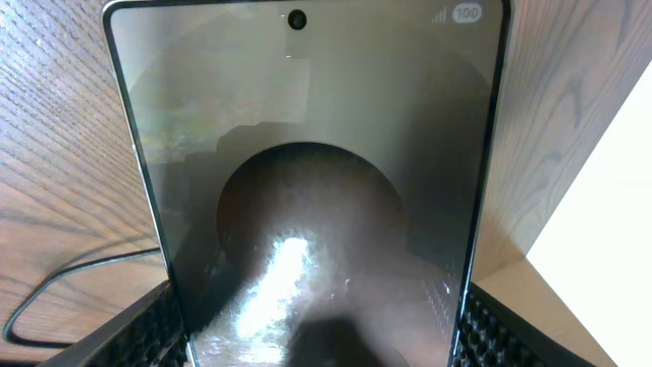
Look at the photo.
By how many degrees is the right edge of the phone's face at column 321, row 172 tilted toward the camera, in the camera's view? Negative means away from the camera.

6

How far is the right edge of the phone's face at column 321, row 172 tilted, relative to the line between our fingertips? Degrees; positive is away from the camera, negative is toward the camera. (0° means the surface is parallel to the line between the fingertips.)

-4

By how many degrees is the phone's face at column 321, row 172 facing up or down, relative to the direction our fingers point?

4° up.

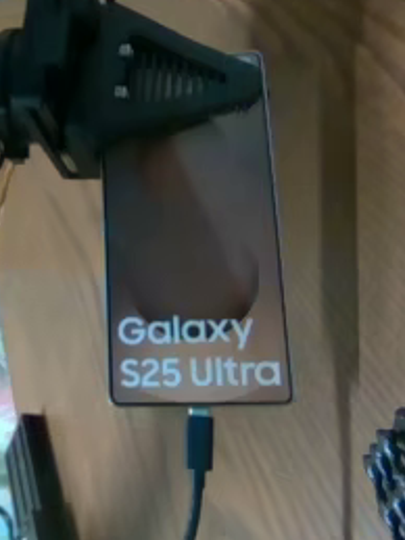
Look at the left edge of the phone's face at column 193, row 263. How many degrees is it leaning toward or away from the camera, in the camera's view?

2° toward.

